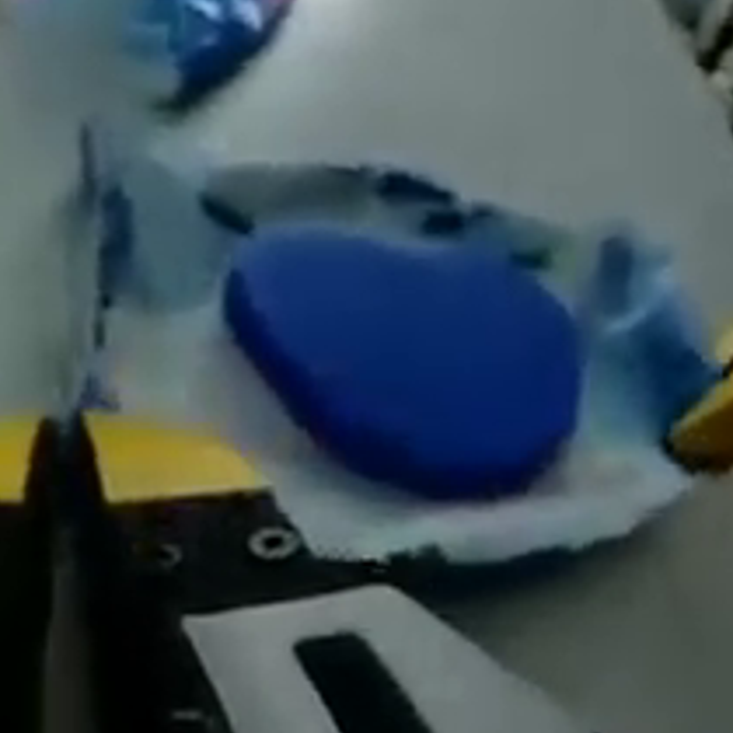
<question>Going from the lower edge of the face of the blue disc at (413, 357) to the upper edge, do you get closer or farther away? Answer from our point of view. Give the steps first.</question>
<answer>Normal (right, down, forward): (0.48, -0.58, -0.67)
Result: Farther away.</answer>
